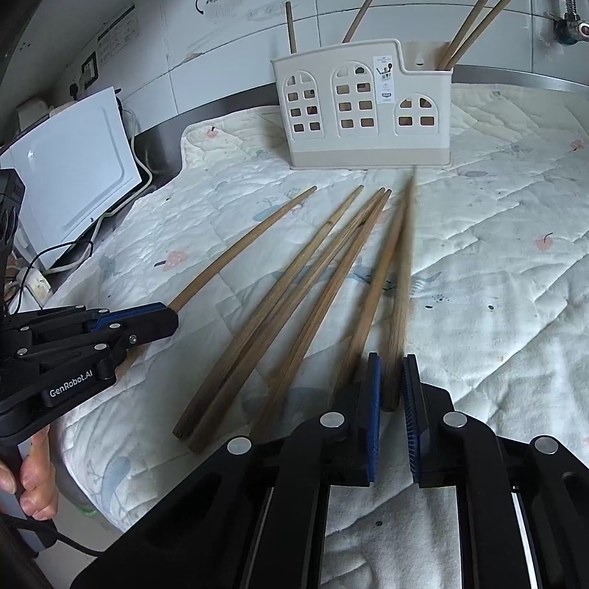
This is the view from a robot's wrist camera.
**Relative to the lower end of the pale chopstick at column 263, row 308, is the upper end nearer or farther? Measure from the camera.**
farther

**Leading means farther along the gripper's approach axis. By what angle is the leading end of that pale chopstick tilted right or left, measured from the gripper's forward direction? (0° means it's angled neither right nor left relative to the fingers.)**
right by 21 degrees

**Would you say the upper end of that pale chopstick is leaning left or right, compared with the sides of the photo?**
right

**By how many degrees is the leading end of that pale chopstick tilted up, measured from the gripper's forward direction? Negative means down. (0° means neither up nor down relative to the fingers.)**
30

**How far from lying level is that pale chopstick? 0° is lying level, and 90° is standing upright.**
0 degrees

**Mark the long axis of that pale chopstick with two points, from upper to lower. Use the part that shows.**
column 363, row 186 and column 179, row 438

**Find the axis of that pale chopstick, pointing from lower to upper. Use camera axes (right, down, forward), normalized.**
[0.50, -0.69, 0.53]

